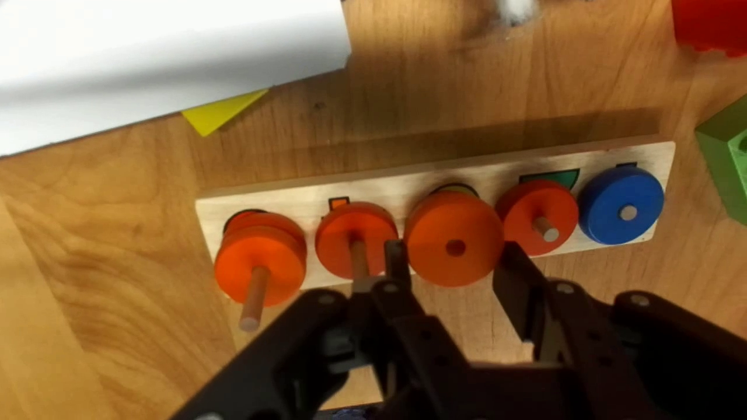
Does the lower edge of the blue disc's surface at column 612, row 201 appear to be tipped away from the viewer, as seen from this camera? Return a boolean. true
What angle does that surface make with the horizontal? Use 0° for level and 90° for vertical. 2°
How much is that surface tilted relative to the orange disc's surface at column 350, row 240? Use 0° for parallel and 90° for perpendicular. 1°
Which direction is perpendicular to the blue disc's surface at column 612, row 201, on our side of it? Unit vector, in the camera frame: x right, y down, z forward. [0.07, 0.45, -0.89]
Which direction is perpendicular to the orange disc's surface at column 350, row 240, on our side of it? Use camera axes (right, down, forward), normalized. [0.06, 0.45, -0.89]
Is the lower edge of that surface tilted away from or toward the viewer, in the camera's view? away
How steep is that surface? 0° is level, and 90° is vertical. 2°
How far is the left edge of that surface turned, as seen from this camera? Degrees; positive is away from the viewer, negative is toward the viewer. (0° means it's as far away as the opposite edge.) -1
